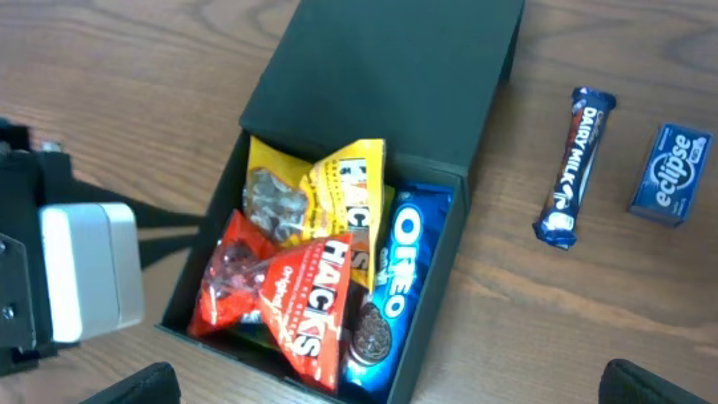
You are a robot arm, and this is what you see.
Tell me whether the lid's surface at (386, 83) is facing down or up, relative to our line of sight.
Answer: up
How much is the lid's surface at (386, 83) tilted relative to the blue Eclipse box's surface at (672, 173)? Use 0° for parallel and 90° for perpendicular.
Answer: 4°
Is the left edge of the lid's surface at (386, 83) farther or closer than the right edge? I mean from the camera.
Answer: farther
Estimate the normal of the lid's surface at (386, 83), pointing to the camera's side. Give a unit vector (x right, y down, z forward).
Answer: [-0.26, -0.39, -0.88]
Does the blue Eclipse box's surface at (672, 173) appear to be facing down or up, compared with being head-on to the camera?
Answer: up
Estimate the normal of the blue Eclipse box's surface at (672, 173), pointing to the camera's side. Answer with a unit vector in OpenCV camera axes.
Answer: [-0.27, -0.33, -0.90]
